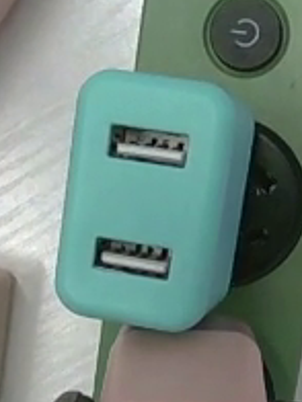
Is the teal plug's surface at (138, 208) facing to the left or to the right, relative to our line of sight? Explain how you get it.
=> Normal (right, down, forward): x=-0.18, y=0.02, z=-0.98
Result: Left.
